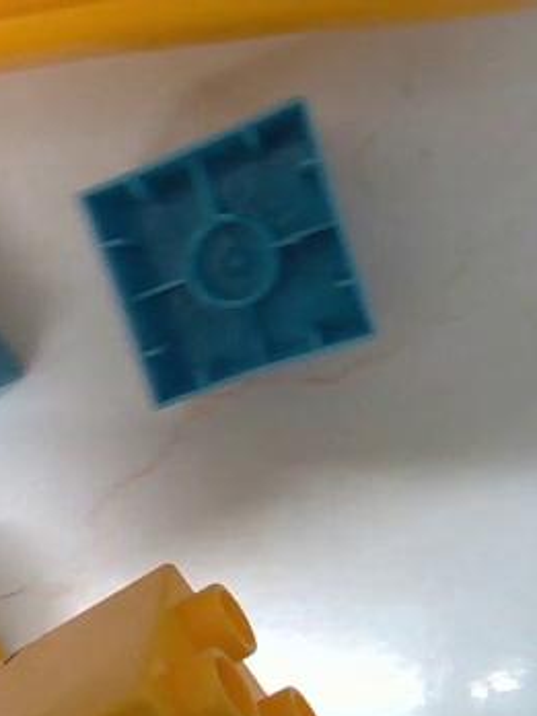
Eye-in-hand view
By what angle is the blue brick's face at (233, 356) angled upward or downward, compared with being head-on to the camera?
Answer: 7° down
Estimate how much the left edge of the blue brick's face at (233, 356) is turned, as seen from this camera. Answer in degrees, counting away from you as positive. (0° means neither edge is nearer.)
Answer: 7
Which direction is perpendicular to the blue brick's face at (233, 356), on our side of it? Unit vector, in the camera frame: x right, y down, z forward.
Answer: x=-0.08, y=0.13, z=-0.99
